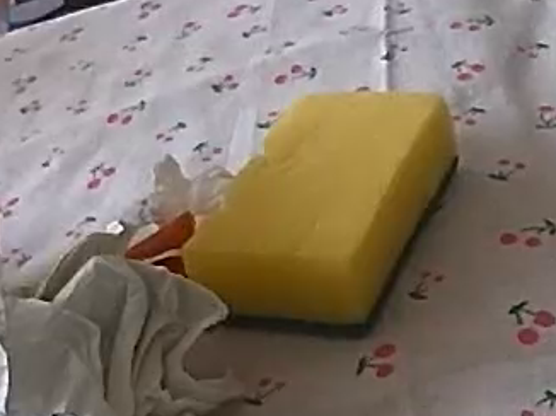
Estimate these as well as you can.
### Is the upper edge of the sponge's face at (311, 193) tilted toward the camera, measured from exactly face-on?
No.

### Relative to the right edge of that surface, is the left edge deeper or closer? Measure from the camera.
Deeper.

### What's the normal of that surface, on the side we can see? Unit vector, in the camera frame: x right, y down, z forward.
x=-0.35, y=-0.76, z=-0.55

